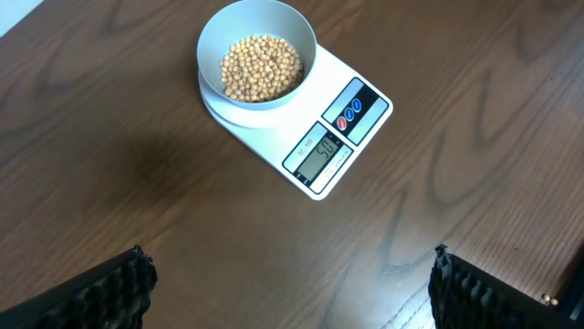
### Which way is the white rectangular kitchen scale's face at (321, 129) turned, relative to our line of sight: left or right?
right

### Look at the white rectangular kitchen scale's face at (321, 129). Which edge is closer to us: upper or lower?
lower

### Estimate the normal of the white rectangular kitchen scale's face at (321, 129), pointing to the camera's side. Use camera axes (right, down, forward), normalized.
(0.08, -0.15, -0.99)

